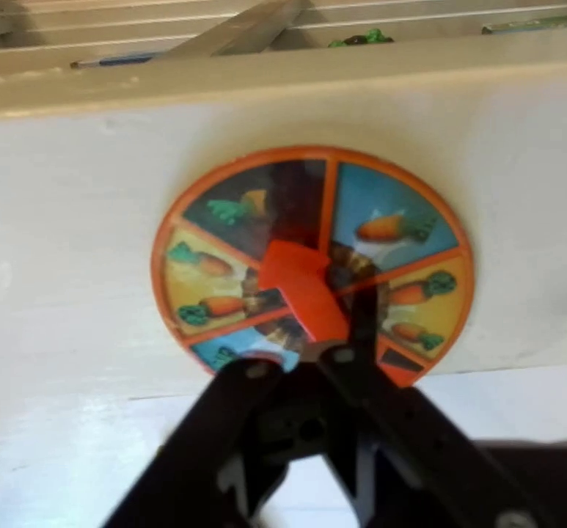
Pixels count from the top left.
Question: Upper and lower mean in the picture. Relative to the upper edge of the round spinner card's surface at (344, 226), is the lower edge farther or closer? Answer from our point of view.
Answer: farther

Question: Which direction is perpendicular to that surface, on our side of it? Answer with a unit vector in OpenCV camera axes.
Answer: (-0.10, 0.50, -0.86)

